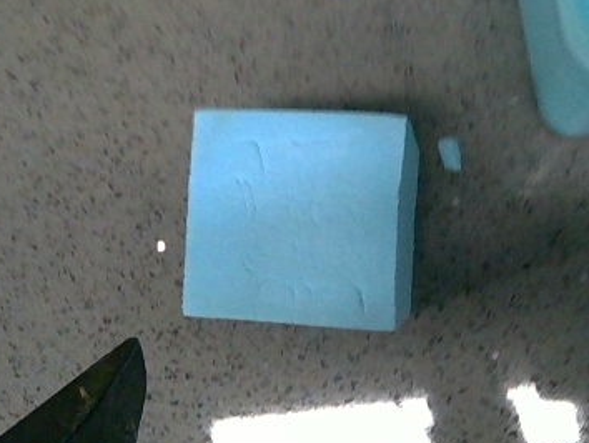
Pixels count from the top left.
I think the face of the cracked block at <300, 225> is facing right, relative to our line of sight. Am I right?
No.
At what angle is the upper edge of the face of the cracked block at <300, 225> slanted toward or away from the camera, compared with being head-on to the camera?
4° away from the camera.
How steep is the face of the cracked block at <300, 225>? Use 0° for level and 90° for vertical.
1°.
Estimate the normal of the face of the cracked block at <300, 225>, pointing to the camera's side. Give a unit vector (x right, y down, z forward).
x=-0.25, y=-0.08, z=-0.96
